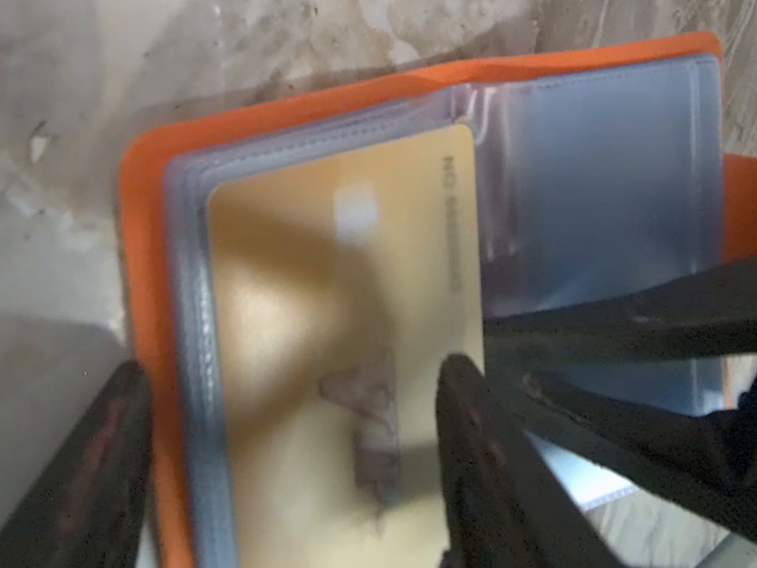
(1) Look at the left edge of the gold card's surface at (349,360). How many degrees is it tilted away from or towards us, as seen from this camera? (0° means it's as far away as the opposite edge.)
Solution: 32° towards
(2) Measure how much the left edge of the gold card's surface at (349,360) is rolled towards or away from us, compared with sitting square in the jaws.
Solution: 23° towards
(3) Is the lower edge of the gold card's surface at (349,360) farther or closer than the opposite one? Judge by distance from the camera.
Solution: farther
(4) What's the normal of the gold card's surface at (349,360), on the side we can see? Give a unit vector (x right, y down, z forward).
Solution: [0.51, 0.35, -0.79]
